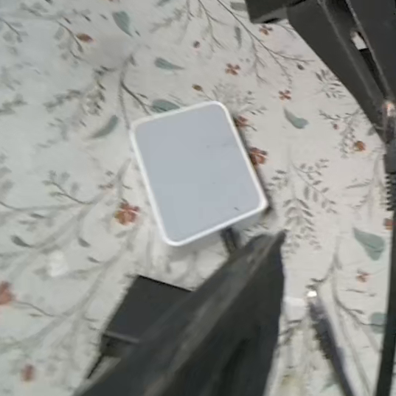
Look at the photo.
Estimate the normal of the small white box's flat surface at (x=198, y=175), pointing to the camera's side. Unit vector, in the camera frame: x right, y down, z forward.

x=0.10, y=-0.48, z=-0.87

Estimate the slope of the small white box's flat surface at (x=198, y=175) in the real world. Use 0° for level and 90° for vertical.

0 degrees

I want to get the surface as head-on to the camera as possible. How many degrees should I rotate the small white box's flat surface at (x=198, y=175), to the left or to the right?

turn it 7 degrees left

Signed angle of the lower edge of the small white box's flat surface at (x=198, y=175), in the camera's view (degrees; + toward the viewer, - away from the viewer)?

31

